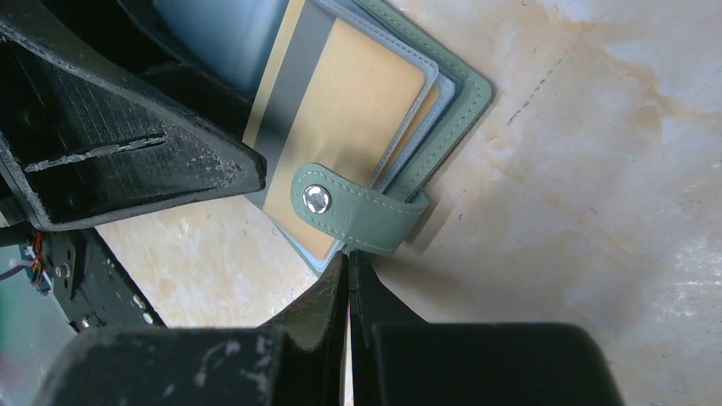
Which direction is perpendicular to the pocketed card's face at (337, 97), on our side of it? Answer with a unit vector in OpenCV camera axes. (-0.49, 0.27, -0.83)
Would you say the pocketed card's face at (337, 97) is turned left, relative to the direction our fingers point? Yes.
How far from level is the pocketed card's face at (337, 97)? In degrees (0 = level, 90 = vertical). 7°.
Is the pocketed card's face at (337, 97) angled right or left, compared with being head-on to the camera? Left.
